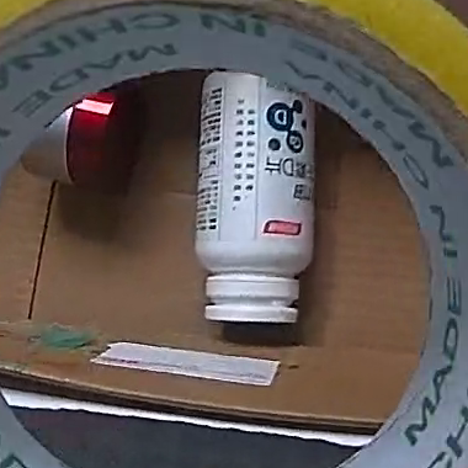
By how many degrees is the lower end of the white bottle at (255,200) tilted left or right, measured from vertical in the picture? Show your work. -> Ends: lower (250,327); upper (258,72)
Result: Left by 2°.
